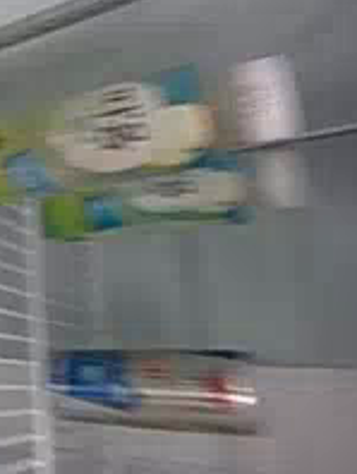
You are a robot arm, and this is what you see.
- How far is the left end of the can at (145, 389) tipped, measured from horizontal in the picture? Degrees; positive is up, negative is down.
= 5
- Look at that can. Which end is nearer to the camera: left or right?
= right
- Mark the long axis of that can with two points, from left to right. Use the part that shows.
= (48, 380) and (257, 400)
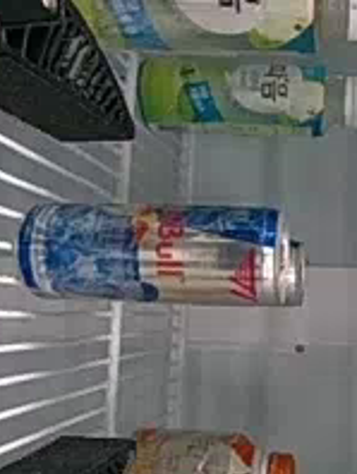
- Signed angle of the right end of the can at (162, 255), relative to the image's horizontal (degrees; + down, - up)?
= 2
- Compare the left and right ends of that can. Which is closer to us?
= right
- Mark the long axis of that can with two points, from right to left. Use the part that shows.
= (288, 259) and (17, 250)
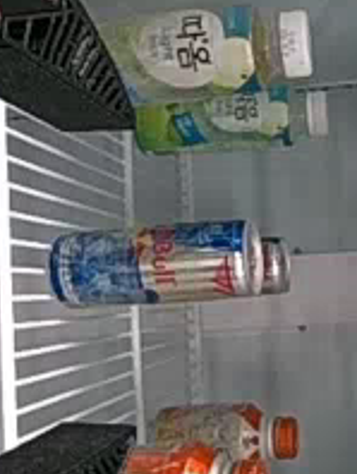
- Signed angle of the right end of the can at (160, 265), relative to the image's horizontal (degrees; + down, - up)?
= -5
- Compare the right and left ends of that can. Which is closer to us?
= right
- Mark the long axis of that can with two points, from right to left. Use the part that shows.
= (261, 255) and (49, 275)
